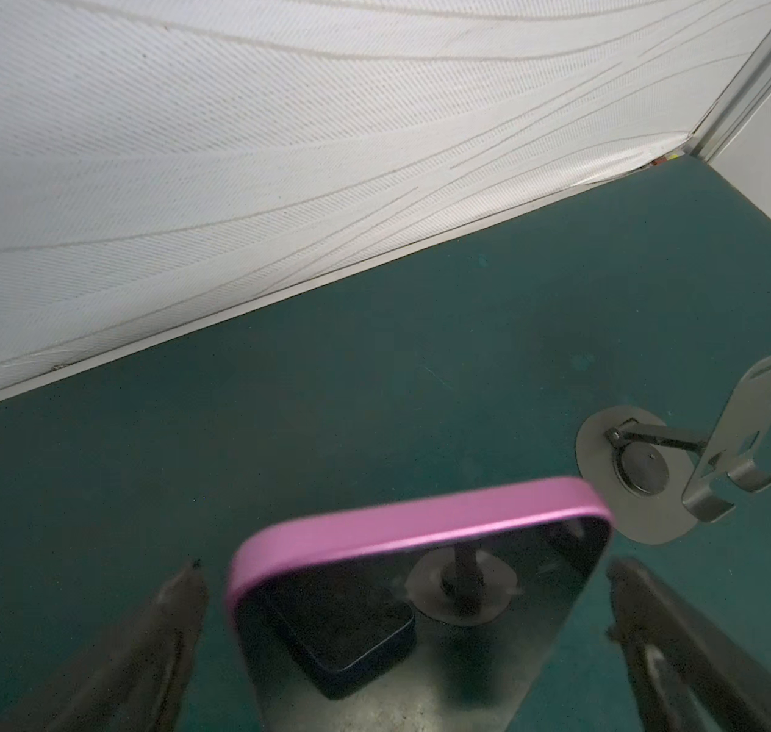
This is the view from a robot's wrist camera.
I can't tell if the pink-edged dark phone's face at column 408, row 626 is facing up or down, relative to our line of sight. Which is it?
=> Down
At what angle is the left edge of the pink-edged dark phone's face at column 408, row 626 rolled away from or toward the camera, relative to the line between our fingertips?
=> Toward by 13°
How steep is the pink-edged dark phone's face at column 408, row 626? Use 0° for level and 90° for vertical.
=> 63°
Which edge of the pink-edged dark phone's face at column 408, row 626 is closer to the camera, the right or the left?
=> Left
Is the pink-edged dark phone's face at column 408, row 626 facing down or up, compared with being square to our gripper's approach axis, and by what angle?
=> Down by 7°
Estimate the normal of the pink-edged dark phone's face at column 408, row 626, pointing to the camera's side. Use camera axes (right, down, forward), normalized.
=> x=0.19, y=0.56, z=-0.81
